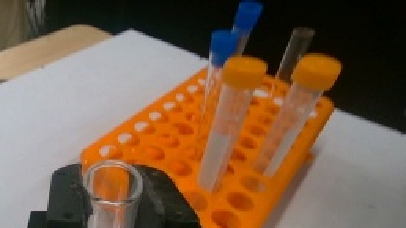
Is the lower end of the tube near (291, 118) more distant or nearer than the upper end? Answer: More distant
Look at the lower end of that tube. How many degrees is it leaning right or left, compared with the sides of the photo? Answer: 29° left
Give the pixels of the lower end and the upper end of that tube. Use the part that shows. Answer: (261, 173) and (325, 55)
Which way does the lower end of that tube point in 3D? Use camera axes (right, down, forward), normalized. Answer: x=-0.21, y=0.80, z=0.56
